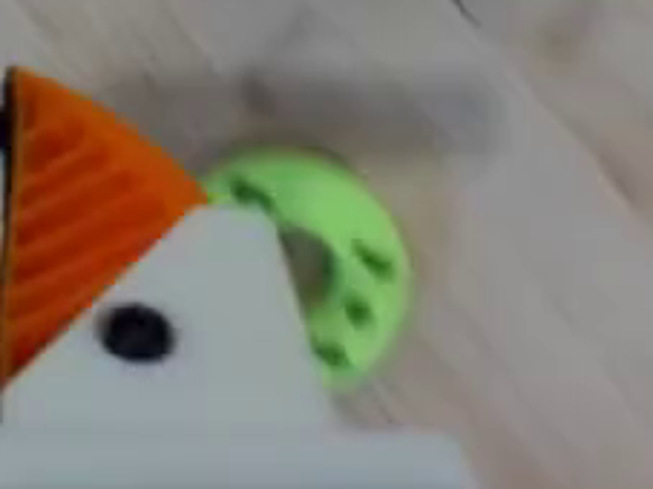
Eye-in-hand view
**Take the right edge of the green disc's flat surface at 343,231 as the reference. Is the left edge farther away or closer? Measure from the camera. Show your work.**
Normal (right, down, forward): (0.20, 0.13, -0.97)
Result: Closer

